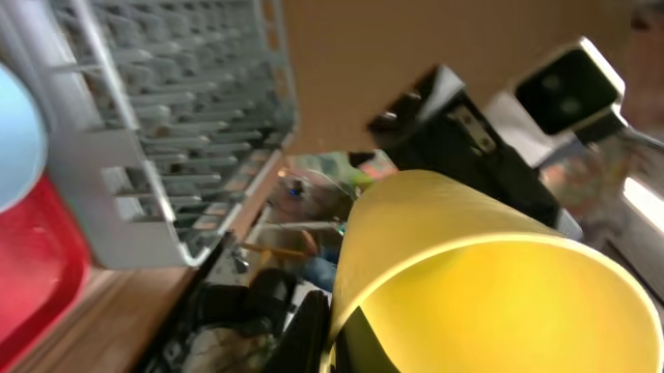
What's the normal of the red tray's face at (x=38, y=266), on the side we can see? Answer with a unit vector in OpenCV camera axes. (0.98, -0.01, -0.17)
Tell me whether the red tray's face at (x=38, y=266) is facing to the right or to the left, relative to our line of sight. to the right
